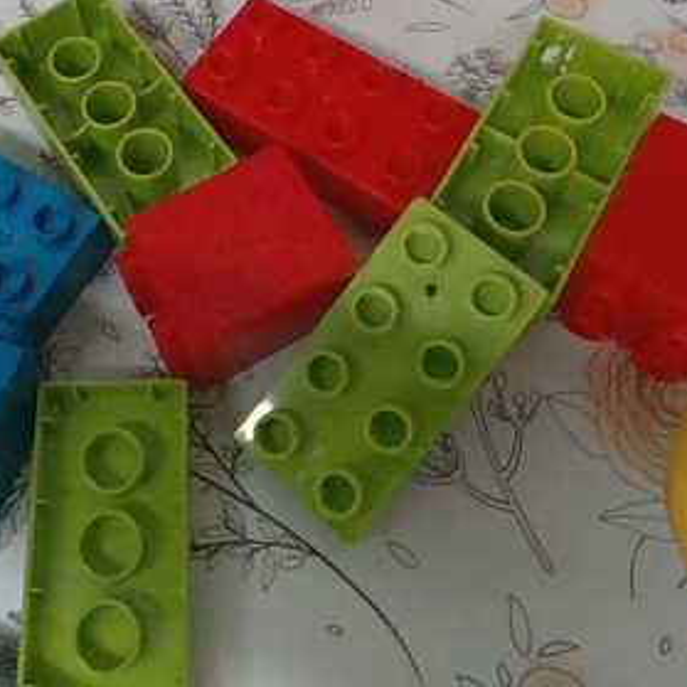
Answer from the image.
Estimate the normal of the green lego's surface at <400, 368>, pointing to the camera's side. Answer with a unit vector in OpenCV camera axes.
[-0.16, -0.01, -0.99]
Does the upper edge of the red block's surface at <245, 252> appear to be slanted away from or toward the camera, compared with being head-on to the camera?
away from the camera
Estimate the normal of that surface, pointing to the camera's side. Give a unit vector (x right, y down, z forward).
[0.06, -0.27, -0.96]
